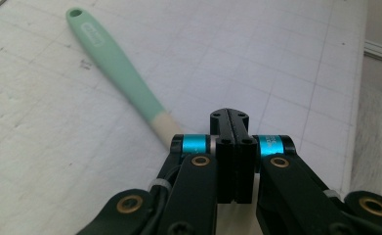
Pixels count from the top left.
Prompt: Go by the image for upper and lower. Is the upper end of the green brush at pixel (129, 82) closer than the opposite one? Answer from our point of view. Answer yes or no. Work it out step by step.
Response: Ends: upper (70, 8); lower (176, 140)
Axis, lower to upper (right, down, forward): (-0.62, -0.70, 0.35)
Result: No

